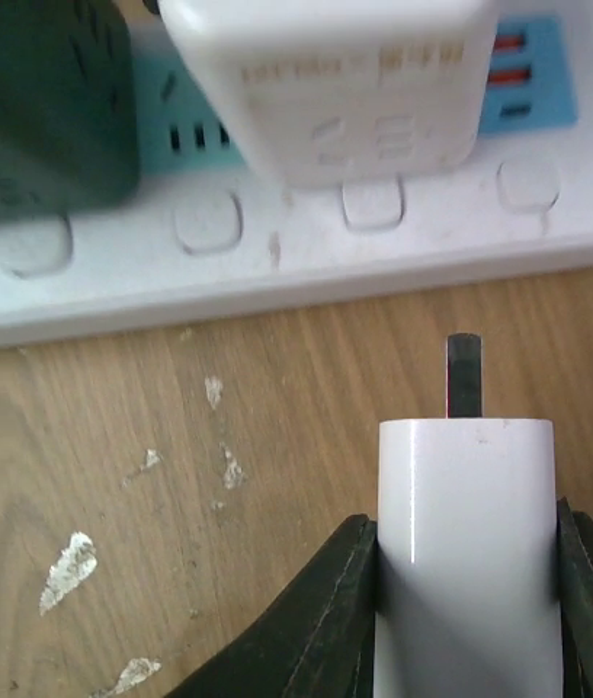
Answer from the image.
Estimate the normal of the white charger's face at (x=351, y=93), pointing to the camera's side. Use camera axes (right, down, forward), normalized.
[0.11, 0.98, -0.19]
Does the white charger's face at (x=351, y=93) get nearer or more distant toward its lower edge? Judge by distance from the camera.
More distant
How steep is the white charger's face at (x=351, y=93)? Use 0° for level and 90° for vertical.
88 degrees
